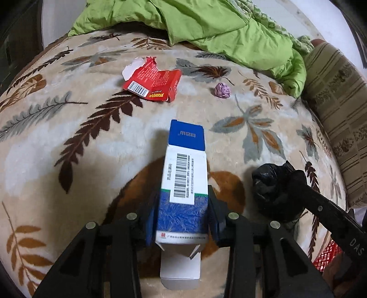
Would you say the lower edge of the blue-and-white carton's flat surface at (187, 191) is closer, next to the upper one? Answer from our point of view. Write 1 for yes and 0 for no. 1
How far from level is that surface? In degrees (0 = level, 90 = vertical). 5 degrees
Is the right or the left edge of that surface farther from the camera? right
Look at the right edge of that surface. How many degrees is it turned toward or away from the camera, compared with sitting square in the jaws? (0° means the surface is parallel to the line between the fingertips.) 12 degrees away
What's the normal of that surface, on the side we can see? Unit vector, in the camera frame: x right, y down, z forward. [0.22, -0.59, -0.77]
